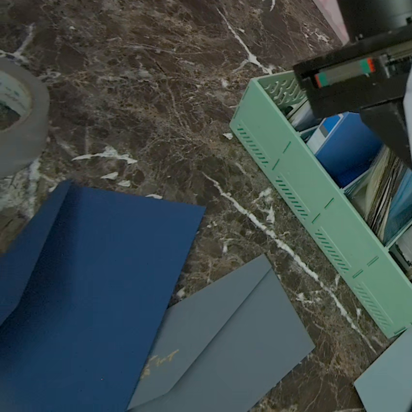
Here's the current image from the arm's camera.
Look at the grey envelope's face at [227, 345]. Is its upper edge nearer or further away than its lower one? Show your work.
Normal (right, down, forward): x=0.18, y=-0.42, z=-0.89
Result: further away

